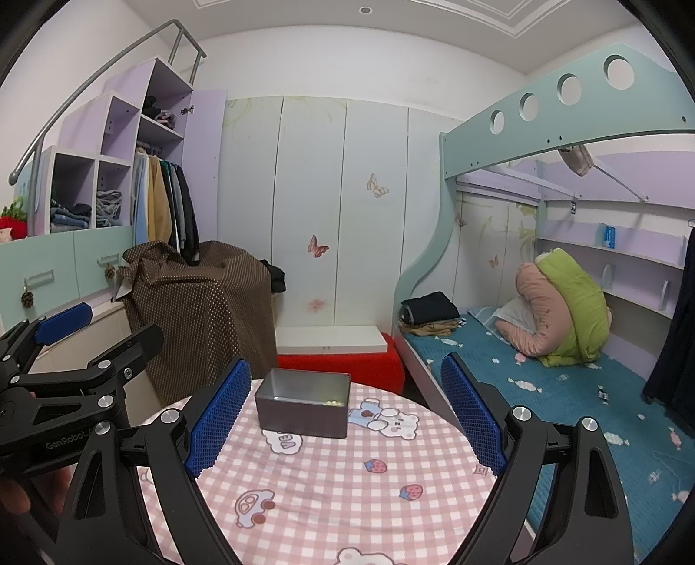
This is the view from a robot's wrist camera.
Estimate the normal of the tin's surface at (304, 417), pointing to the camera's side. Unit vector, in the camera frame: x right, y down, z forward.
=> [-0.06, 0.19, -0.98]
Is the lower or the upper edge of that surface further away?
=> The lower edge
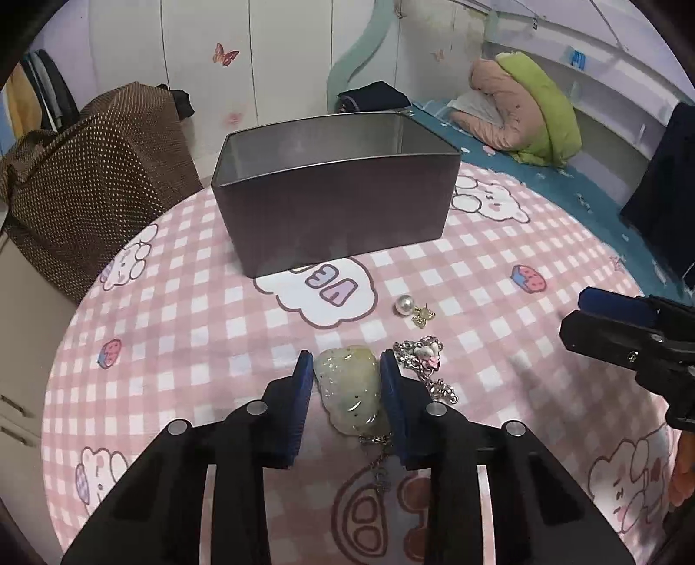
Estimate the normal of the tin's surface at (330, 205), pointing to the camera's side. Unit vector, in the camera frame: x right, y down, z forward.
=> [0.28, 0.74, -0.61]
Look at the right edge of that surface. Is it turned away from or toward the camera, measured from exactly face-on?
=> Away from the camera
